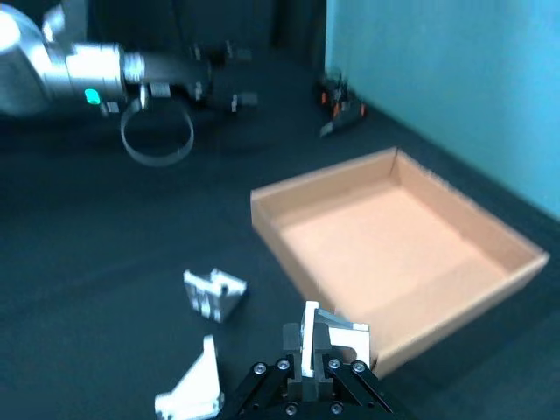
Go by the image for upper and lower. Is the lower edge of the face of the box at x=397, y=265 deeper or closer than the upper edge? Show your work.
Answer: Normal (right, down, forward): x=0.04, y=-0.74, z=-0.67
Result: closer
